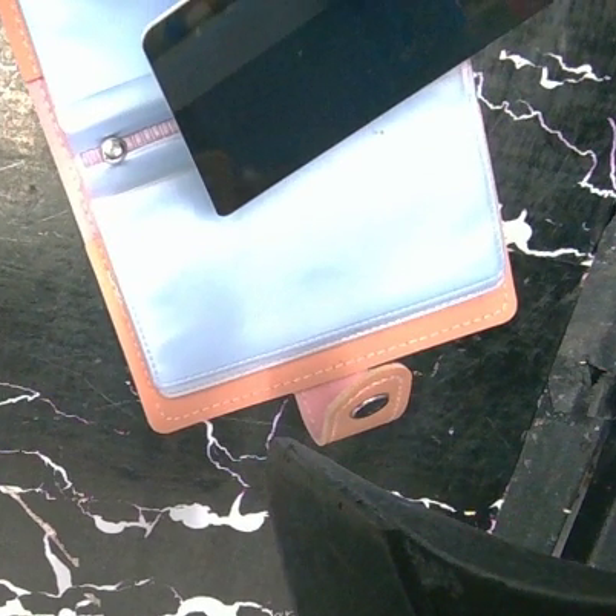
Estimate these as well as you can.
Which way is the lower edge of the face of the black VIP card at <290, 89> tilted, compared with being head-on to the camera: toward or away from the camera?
Away from the camera.

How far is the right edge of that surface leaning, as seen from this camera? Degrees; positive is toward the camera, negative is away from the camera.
-27

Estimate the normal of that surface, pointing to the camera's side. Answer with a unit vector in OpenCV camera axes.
[0.43, 0.57, -0.70]

